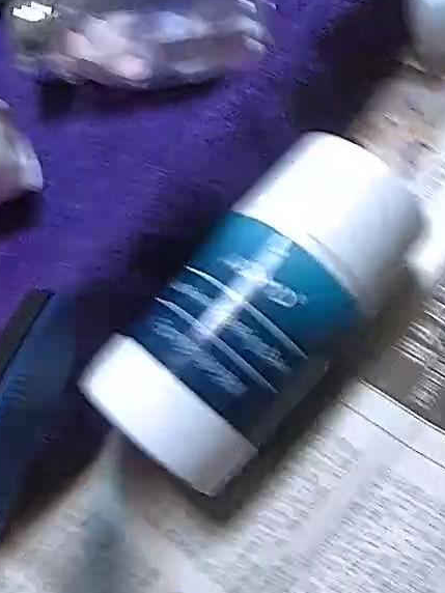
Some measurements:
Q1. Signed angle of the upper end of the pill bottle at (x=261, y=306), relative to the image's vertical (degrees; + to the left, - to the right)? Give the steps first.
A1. Ends: upper (x=379, y=159); lower (x=139, y=448)
Result: -40

